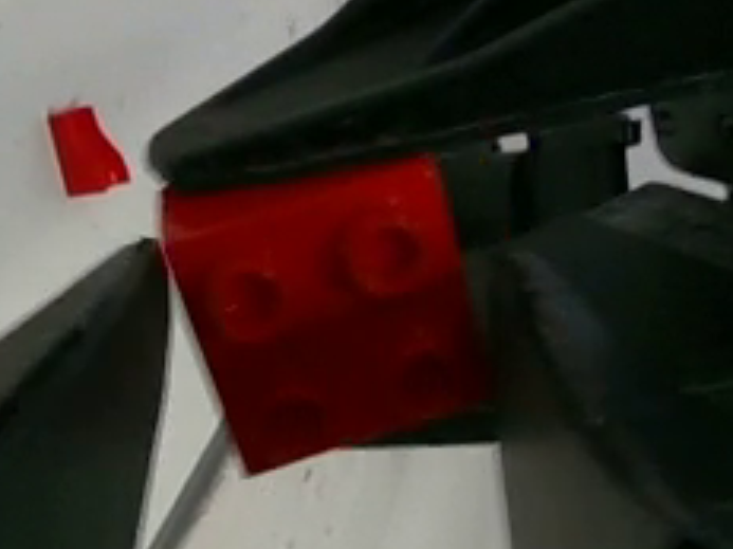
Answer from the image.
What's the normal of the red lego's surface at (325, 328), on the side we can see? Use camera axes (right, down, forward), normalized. (0.18, 0.36, -0.92)
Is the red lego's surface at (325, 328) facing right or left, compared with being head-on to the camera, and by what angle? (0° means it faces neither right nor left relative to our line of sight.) 9 degrees right
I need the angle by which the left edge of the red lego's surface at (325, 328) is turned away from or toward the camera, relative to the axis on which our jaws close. 11 degrees toward
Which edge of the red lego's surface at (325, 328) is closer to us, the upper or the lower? upper
